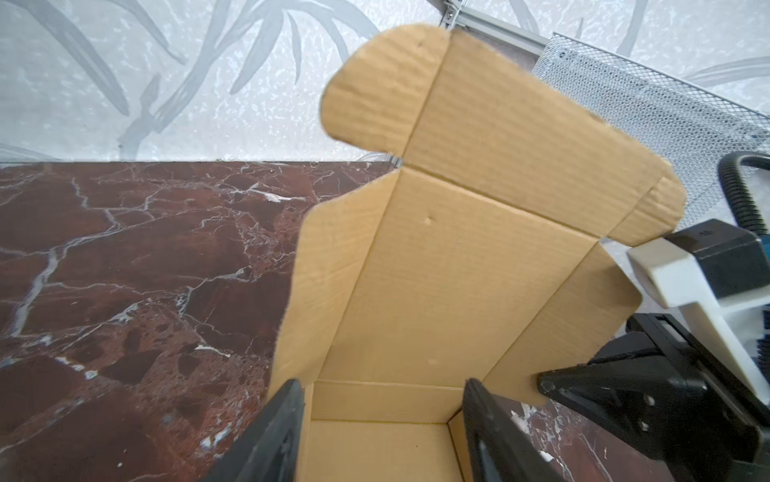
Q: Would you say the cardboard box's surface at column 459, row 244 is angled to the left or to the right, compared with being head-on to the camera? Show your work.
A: Normal (right, down, forward): [0.16, 0.55, -0.82]
Result: right
